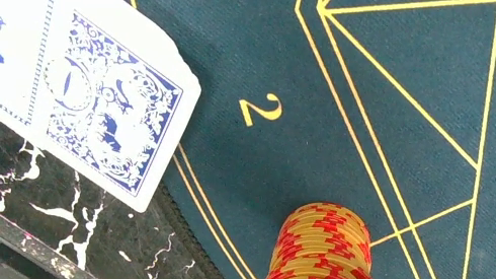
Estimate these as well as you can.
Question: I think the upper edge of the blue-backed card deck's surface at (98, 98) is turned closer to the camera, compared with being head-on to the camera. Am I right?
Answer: yes

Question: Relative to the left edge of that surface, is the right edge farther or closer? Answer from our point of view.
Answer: closer

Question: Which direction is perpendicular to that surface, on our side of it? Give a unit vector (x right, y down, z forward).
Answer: x=-0.34, y=0.28, z=-0.90

